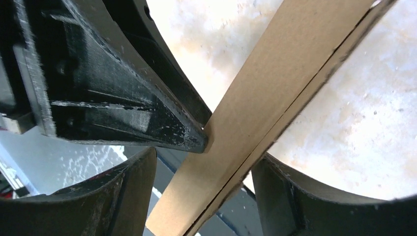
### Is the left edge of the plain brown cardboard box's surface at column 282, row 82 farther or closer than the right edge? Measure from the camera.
Farther

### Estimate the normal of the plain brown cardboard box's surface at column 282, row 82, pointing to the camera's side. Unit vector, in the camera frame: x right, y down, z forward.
(-0.48, 0.21, -0.85)

